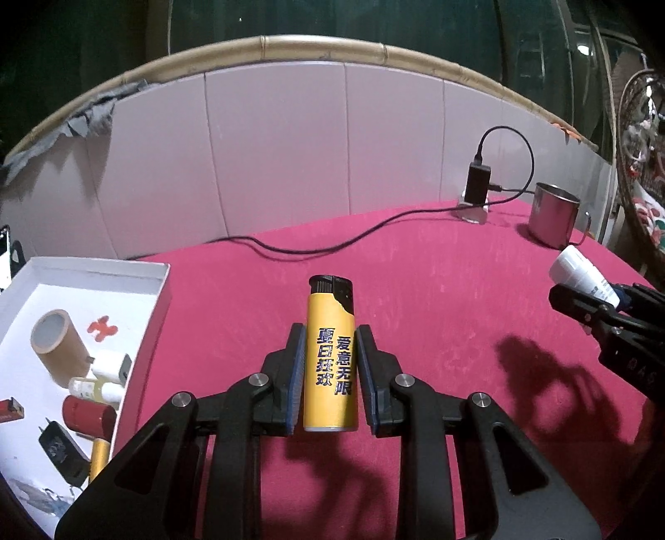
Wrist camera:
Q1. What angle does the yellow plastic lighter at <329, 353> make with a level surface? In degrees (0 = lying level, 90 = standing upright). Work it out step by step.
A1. Ends: upper <328, 274>; lower <330, 432>
Axis, lower to upper (right, down, forward): [-0.02, -0.81, 0.58]
Up: [-0.04, -0.83, -0.56]
Result: 20°

